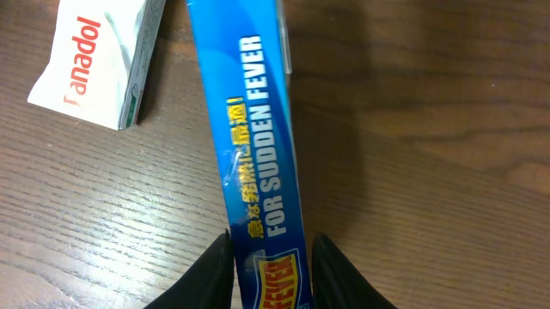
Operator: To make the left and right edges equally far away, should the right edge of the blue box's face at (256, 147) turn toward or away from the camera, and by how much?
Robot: turn it toward the camera by 1 deg
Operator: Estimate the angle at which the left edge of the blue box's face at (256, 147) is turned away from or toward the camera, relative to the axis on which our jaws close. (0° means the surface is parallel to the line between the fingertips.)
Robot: toward by 5 deg
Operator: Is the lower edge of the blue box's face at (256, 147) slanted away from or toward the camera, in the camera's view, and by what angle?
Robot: away by 2 deg
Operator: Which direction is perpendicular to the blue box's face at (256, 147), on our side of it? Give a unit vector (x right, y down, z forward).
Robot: (0.09, 0.06, -0.99)
